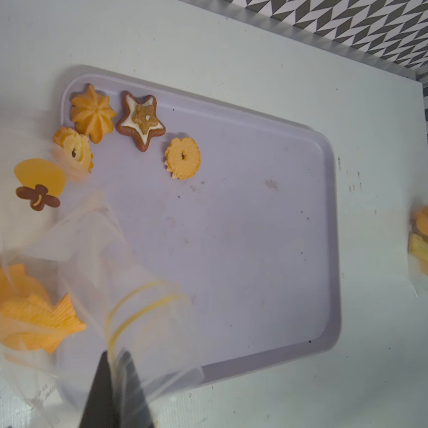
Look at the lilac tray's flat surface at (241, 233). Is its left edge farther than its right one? No
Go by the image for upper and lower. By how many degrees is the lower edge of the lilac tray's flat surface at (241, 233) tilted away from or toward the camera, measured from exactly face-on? 2 degrees toward the camera
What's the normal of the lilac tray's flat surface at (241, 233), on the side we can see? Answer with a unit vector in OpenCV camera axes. (0.71, -0.08, -0.70)
